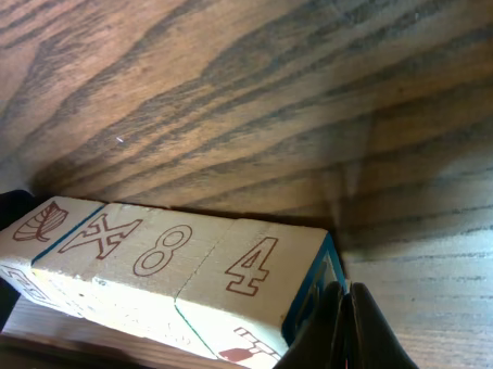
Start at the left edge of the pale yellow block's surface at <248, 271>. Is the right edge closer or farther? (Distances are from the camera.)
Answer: closer
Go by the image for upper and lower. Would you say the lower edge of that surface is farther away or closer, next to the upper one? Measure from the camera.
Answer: closer
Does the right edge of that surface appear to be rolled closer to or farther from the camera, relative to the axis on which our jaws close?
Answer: closer
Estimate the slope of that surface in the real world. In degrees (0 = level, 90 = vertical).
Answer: 90°
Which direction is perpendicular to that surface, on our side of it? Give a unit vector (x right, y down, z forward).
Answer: (-0.31, -0.78, -0.54)
